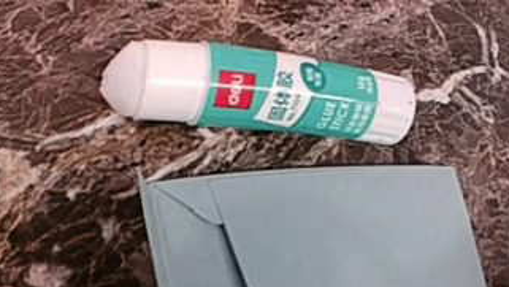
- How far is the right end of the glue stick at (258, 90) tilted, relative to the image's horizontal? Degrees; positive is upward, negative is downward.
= -8
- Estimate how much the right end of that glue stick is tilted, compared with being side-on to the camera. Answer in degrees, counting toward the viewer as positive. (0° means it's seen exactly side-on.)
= -23
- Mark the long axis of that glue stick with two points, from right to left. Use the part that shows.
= (412, 119) and (101, 77)
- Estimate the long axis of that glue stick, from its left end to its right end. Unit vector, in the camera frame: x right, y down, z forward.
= x=0.93, y=0.10, z=0.36
